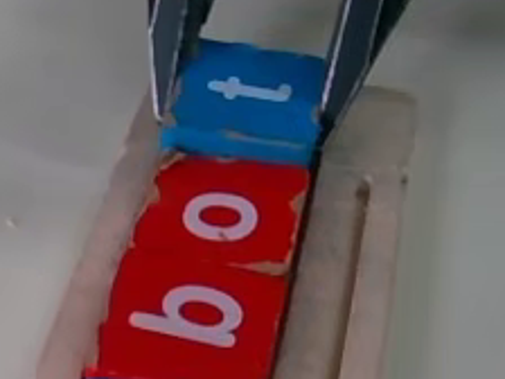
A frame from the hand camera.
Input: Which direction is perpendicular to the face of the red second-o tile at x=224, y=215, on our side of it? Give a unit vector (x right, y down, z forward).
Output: (0.13, -0.77, -0.63)
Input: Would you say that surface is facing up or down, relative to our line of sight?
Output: up
